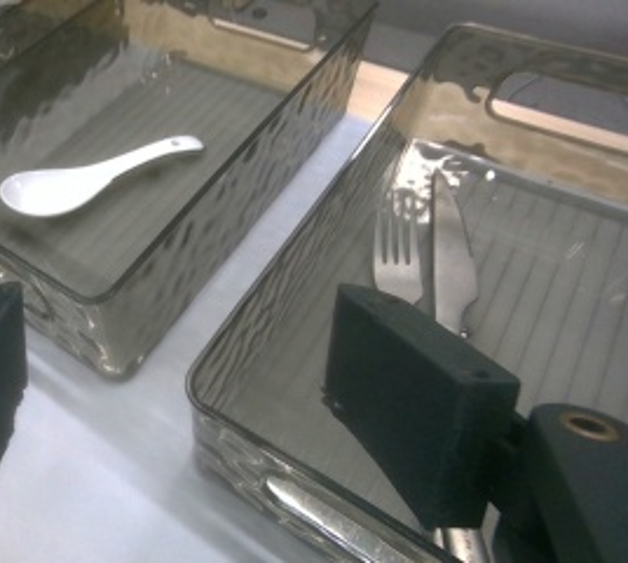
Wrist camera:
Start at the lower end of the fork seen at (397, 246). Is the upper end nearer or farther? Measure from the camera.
farther
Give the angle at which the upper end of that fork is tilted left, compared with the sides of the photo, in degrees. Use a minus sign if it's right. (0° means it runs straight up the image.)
2
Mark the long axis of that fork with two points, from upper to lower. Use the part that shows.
(394, 188) and (399, 304)
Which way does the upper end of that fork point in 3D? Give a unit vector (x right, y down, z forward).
(0.06, -0.80, 0.60)
